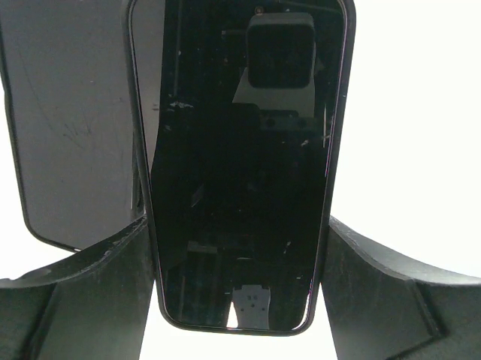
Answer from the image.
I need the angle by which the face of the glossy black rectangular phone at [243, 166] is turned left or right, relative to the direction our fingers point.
4 degrees left.
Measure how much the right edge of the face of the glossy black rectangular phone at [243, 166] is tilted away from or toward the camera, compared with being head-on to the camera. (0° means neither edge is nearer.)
4 degrees toward.
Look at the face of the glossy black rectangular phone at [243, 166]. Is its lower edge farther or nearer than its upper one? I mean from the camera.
Farther.
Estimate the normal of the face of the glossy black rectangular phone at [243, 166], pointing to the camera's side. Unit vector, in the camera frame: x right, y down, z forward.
[-0.07, 0.34, -0.94]
